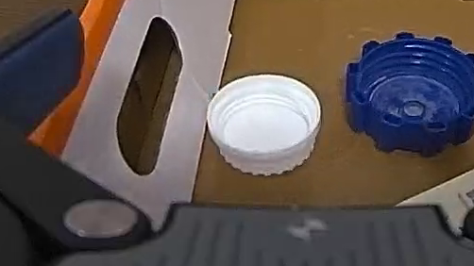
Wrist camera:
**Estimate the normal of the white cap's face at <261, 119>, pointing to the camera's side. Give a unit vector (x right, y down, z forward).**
(-0.11, -0.60, -0.79)

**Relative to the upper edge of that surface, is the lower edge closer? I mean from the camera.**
Yes

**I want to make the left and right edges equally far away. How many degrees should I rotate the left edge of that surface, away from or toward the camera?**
Turn it 6 degrees toward the camera

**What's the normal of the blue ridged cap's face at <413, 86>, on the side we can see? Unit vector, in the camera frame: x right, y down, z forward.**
(-0.10, -0.62, -0.78)

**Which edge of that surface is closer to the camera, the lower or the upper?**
Lower

